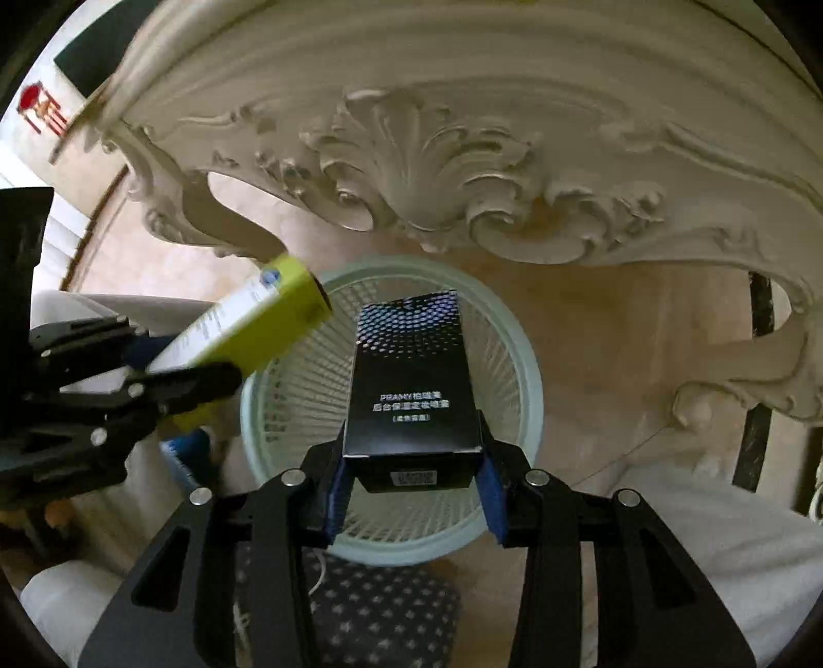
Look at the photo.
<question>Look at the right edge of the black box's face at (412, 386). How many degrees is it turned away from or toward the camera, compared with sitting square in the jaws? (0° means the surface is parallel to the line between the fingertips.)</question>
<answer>5° toward</answer>
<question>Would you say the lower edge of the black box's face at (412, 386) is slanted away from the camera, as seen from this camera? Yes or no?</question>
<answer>No</answer>
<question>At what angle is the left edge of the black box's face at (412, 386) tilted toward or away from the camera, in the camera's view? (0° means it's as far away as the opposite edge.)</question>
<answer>6° away</answer>
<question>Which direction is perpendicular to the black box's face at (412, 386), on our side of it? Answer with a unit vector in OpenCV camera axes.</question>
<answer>(-0.09, -0.67, -0.74)</answer>
